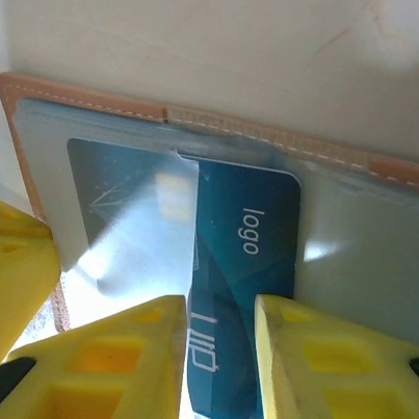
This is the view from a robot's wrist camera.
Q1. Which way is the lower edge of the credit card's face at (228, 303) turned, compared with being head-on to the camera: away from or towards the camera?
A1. Away.

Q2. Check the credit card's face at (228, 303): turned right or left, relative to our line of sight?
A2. Left.

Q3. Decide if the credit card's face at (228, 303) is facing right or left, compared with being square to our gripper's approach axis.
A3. Left.

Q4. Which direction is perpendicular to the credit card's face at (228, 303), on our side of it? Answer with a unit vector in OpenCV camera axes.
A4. [-0.43, 0.43, -0.80]

